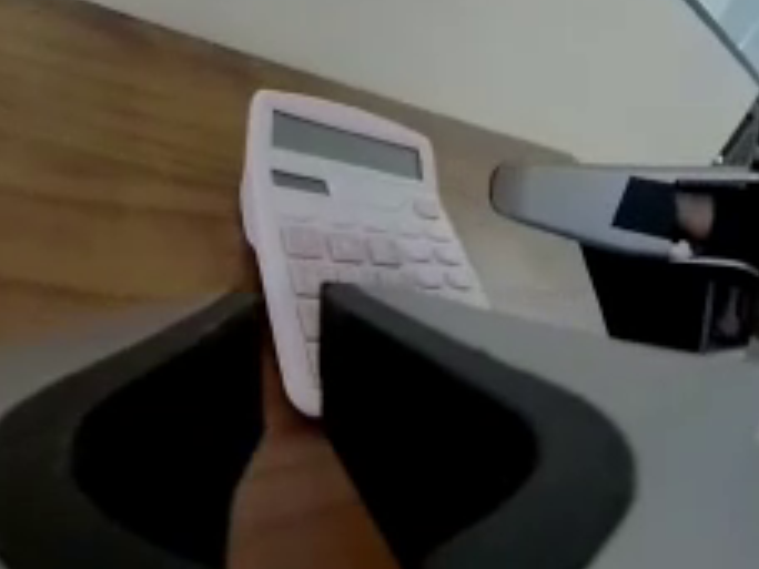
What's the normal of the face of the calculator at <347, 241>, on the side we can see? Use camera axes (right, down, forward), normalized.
(0.56, -0.46, -0.69)

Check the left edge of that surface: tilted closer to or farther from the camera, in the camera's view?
closer

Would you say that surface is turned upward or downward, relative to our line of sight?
up

